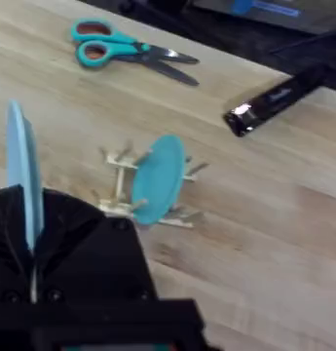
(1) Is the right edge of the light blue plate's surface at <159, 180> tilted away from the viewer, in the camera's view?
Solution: no
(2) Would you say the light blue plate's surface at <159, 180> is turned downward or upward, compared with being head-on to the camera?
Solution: up
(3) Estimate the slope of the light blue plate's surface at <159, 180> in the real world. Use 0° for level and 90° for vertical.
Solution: 81°
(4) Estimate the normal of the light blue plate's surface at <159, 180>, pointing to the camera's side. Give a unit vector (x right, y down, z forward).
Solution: [-0.84, -0.28, -0.47]
